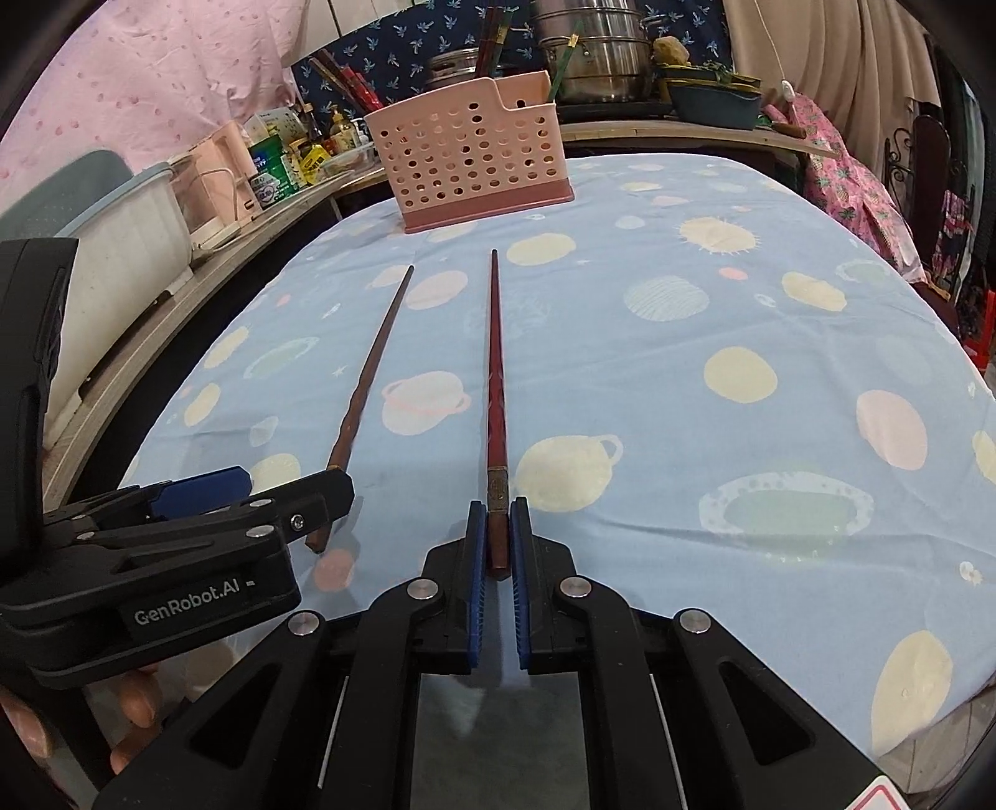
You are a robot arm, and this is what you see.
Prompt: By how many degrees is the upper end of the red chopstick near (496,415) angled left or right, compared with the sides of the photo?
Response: left by 1 deg

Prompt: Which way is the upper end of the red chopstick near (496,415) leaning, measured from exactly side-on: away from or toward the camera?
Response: away

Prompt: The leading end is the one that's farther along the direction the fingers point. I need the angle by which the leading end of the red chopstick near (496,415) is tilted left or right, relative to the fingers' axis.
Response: left by 1 deg

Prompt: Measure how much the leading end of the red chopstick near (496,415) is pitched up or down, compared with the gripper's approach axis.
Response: up by 31 deg

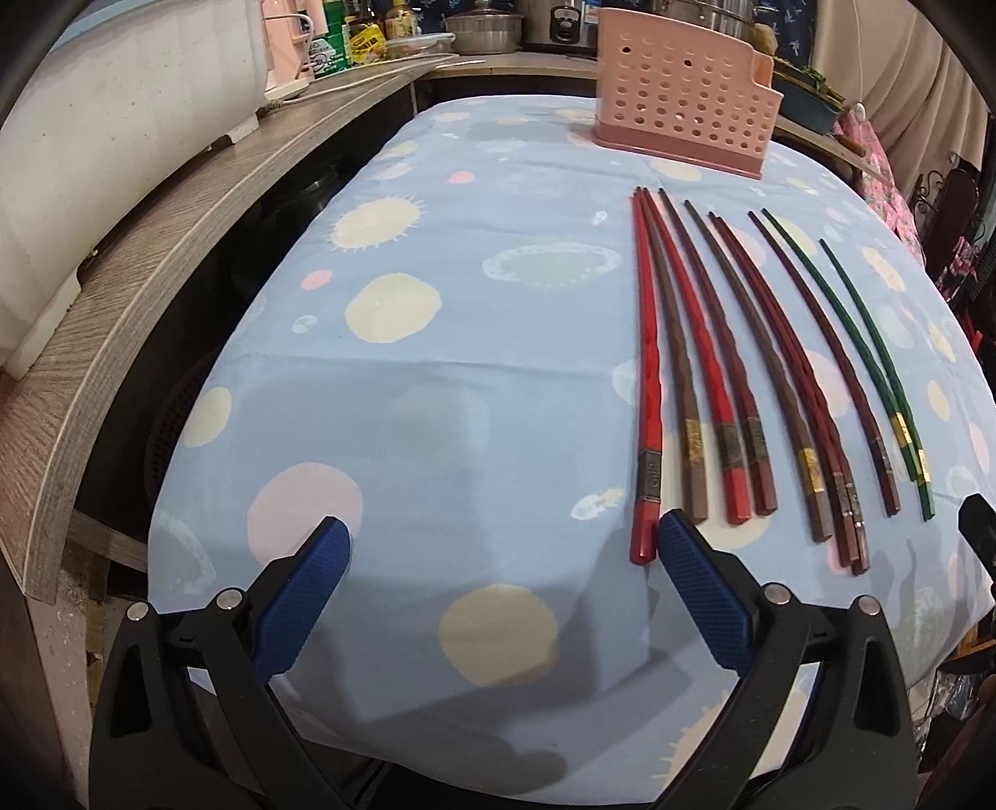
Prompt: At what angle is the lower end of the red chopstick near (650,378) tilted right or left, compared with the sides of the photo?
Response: right by 1 deg

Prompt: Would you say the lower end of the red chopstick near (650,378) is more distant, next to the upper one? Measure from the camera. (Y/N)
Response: N

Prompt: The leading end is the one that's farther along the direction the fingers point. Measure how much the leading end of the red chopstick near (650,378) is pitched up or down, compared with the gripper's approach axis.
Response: up by 43 deg

